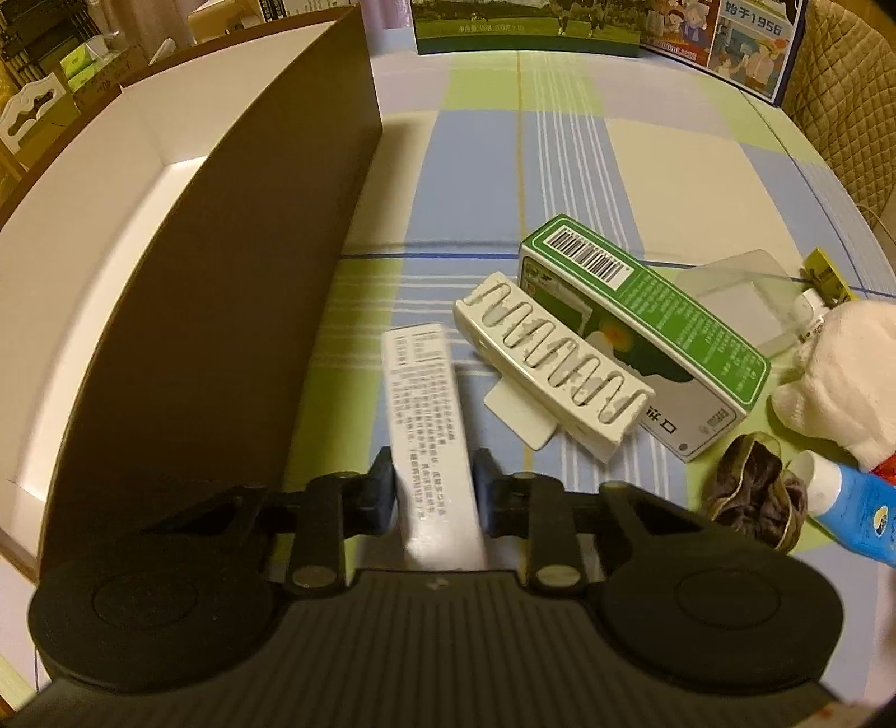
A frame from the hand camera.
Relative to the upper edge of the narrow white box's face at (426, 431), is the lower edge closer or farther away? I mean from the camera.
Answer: closer
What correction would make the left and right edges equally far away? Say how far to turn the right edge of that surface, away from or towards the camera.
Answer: turn it 7° away from the camera
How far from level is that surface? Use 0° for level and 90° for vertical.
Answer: 4°
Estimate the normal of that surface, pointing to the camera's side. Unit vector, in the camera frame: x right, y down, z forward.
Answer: (-0.07, -0.52, -0.85)
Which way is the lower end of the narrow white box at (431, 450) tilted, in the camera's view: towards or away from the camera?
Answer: towards the camera
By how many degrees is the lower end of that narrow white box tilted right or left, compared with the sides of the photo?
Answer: 7° right
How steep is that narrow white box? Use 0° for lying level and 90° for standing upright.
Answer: 4°
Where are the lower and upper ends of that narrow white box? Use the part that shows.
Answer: (447, 574) and (416, 325)
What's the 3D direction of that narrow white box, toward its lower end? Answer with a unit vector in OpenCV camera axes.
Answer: (0.13, 0.84, -0.52)
